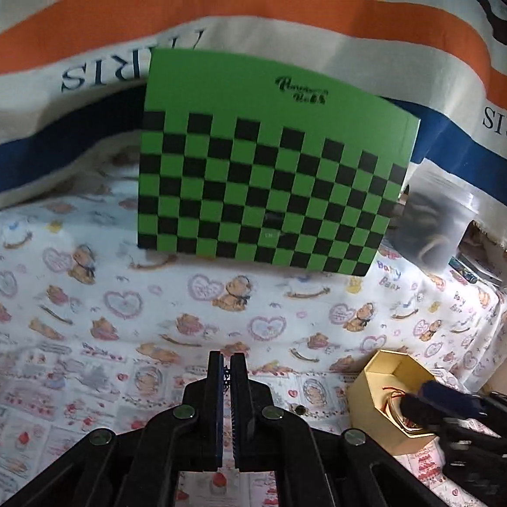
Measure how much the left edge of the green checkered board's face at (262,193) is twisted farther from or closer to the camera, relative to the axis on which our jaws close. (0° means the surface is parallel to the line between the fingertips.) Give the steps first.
Normal (right, down, forward): (0.11, 0.49, -0.86)
Line between the fingertips: (0.99, 0.02, 0.13)
Result: 1 degree closer

